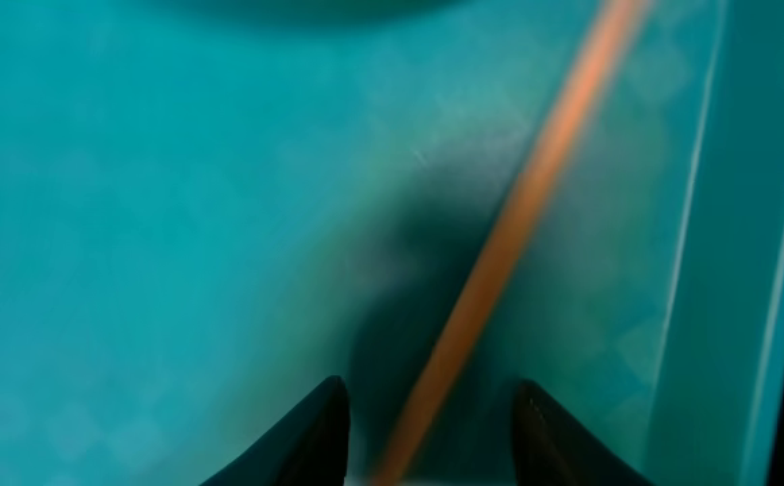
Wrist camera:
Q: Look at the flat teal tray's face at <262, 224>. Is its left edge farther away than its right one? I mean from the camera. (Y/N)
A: Y
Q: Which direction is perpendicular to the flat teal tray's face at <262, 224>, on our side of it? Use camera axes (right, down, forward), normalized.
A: (-0.16, 0.01, -0.99)
